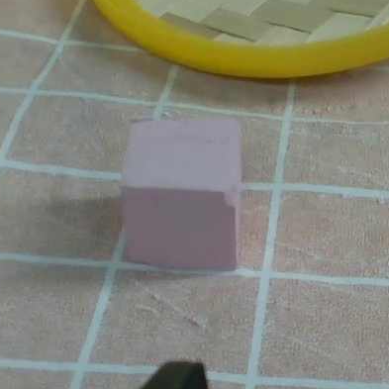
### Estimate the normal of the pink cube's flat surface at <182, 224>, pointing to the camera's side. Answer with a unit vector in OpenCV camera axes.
(-0.14, 0.69, -0.71)

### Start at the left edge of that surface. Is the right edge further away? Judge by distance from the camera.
Nope

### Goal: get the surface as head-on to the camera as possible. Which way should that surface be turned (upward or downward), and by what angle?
Turn it 46 degrees upward

